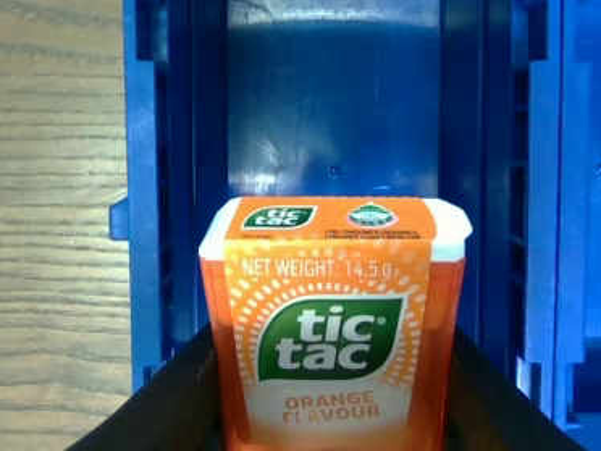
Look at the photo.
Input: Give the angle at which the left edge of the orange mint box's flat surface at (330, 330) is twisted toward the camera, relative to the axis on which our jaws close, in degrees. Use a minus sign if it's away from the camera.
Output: 2
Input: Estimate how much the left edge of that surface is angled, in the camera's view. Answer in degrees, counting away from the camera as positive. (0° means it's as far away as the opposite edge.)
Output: 2
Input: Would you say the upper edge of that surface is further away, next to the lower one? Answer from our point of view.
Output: no
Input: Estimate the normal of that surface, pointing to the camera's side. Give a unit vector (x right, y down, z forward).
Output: [-0.08, 0.40, -0.91]
